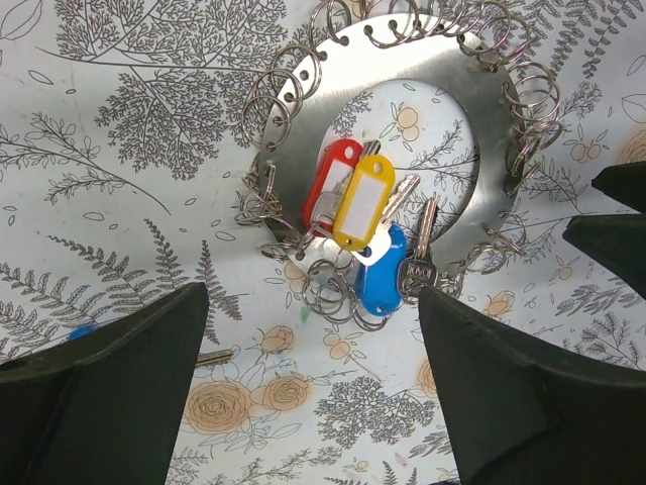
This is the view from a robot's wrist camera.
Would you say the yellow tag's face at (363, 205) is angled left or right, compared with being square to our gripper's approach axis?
Right.
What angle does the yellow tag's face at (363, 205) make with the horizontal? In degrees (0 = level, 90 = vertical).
13 degrees.
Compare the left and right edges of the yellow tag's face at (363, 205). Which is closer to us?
Left.
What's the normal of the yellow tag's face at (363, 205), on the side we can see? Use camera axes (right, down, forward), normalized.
[0.35, 0.19, -0.92]
